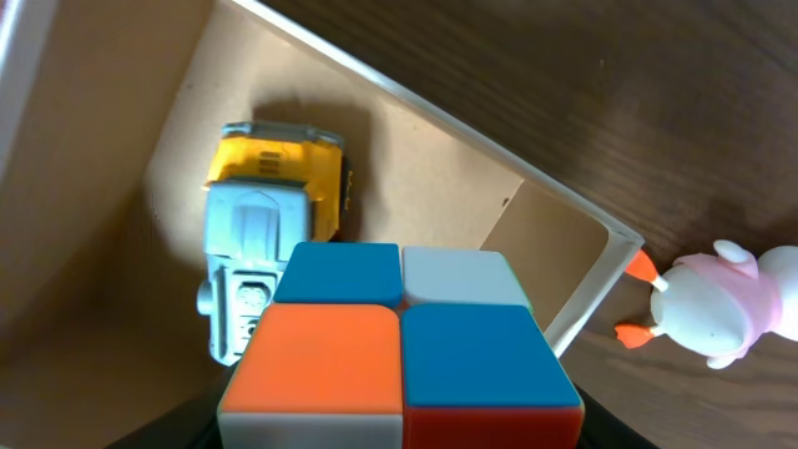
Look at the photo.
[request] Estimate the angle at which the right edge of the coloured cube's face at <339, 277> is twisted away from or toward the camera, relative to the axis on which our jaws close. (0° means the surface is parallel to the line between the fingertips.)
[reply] 2 degrees away from the camera.
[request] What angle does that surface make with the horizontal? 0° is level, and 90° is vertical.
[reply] 78 degrees.
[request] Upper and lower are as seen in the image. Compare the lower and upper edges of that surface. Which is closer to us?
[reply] The lower edge.
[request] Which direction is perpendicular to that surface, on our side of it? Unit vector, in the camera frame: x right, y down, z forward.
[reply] x=0.05, y=-0.88, z=-0.48
